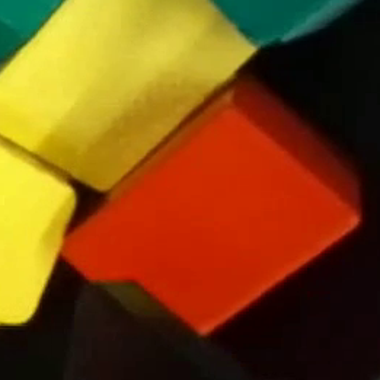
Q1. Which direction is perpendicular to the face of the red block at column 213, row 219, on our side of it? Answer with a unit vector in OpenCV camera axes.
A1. x=-0.01, y=0.28, z=-0.96

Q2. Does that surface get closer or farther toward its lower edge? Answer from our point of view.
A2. Farther

